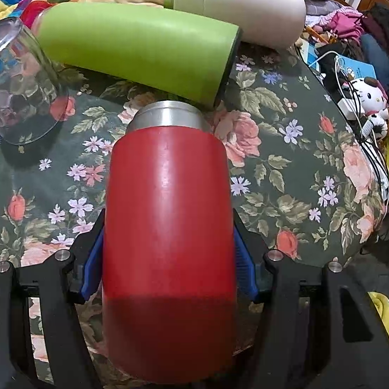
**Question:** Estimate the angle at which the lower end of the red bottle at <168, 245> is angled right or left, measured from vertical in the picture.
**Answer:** 1° left

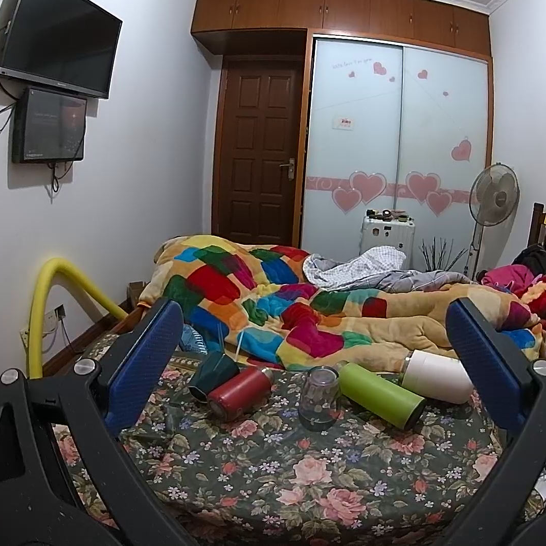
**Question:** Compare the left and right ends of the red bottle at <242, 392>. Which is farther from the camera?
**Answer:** the right end

